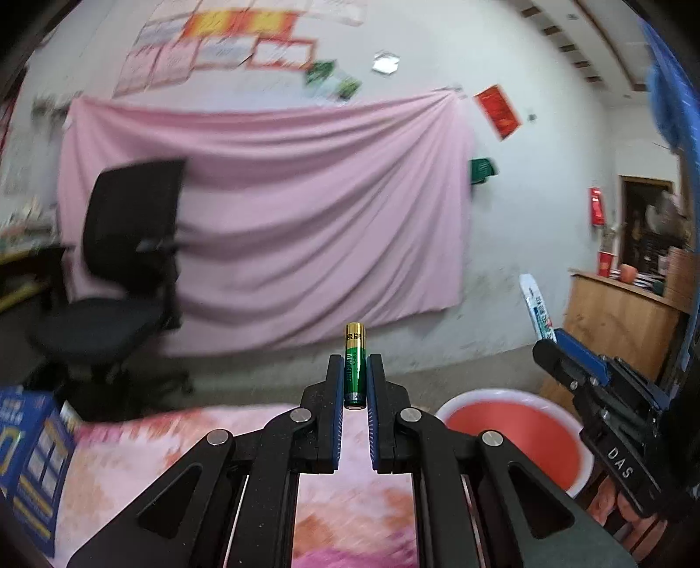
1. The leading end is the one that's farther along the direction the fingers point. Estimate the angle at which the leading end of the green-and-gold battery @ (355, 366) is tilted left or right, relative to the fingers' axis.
3° right
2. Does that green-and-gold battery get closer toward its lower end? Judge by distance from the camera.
Yep
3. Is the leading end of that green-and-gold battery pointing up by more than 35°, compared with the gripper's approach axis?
Nope
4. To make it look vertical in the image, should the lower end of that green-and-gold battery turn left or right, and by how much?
Turn it 2° right
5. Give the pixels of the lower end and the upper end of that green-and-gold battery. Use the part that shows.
(354, 409) and (357, 322)
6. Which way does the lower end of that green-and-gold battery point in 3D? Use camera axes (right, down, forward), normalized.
[-0.04, 0.60, -0.80]
